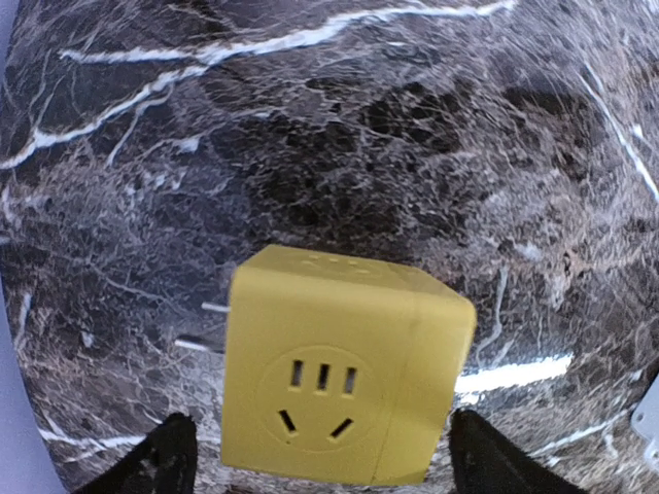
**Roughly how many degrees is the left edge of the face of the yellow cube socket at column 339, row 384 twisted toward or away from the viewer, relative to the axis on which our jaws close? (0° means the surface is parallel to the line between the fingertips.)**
0 degrees.

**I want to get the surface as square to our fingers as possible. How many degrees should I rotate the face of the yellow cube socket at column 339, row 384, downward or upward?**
Turn it 20 degrees downward.

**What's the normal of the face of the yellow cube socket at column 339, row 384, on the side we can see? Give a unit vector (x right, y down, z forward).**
[0.02, 0.06, -1.00]

